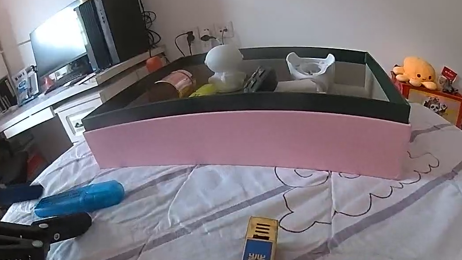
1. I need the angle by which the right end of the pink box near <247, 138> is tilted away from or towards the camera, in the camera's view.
towards by 24°
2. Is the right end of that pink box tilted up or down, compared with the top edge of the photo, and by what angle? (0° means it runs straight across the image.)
0°
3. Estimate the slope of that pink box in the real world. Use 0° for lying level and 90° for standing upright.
1°
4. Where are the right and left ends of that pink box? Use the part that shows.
<409, 152> and <85, 153>
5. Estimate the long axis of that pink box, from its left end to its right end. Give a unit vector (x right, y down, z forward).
[0.94, -0.03, -0.34]
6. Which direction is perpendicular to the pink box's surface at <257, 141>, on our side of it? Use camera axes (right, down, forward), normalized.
[-0.30, 0.42, -0.86]
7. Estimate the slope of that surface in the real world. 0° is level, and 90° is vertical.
89°
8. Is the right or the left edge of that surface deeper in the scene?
left
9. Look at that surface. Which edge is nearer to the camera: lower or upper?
upper
